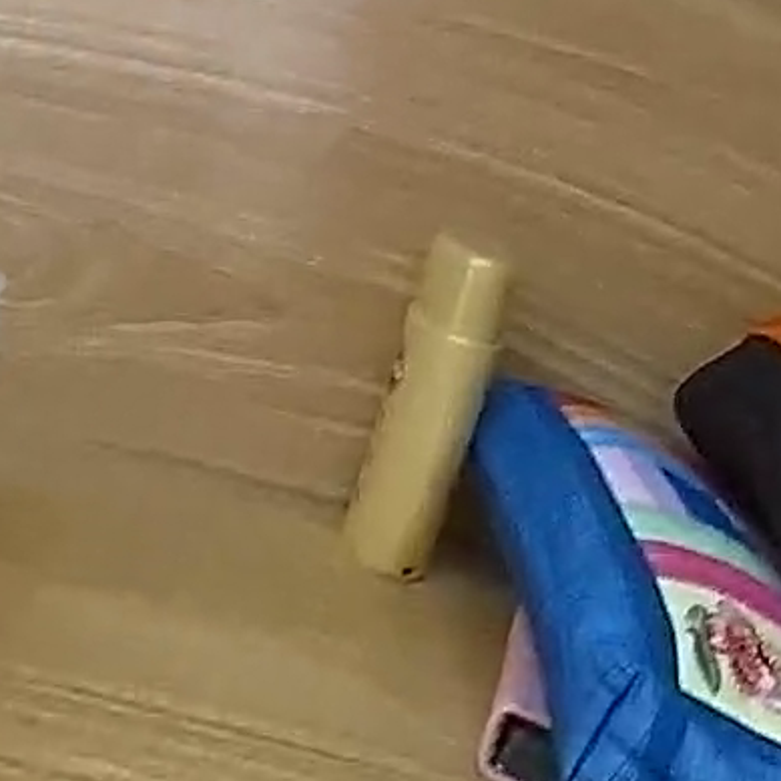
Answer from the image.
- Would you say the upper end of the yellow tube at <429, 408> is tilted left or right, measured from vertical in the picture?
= right
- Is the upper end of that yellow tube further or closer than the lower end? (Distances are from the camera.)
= closer
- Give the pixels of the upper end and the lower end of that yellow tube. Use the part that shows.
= <475, 242> and <379, 574>
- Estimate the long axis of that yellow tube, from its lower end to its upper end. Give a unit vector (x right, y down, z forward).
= (0.28, -0.93, -0.24)
